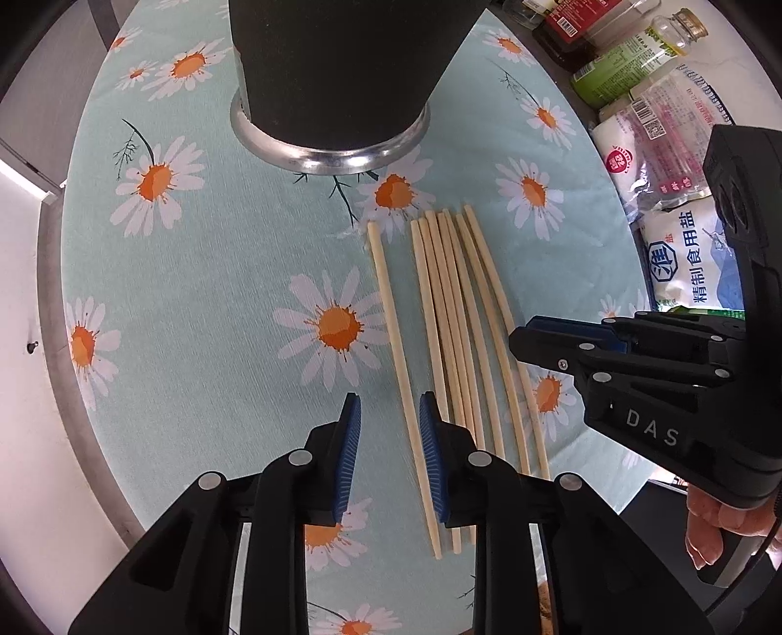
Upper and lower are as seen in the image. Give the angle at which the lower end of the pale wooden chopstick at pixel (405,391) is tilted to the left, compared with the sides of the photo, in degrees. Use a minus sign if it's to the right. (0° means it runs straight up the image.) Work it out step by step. Ends: lower (438,559); upper (372,221)
Result: -11
